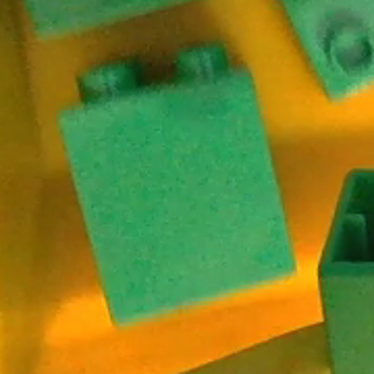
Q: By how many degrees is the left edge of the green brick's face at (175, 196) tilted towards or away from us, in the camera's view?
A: Away by 1 degree
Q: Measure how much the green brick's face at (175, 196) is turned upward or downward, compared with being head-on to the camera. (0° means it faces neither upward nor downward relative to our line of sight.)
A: Down by 12 degrees
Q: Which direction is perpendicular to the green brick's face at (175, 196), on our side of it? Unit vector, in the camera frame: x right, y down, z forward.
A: (-0.01, 0.21, -0.98)
